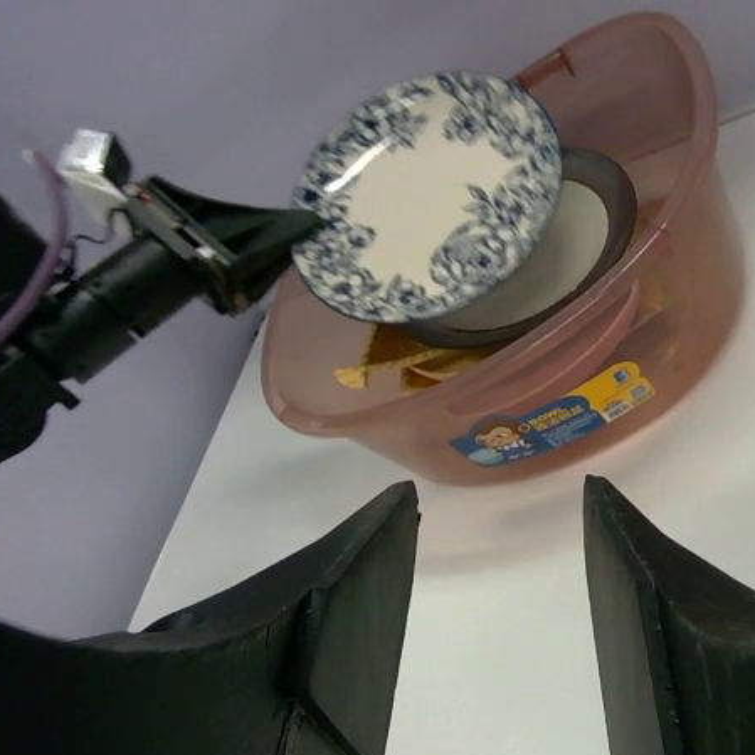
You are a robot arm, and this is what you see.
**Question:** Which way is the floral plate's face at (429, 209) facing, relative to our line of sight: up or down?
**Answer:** up

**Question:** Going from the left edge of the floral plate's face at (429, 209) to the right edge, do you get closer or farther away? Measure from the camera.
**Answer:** closer

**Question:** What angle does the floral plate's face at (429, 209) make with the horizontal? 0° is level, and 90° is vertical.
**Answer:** 21 degrees

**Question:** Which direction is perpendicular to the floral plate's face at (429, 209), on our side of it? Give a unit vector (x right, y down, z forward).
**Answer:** [-0.51, -0.35, -0.79]

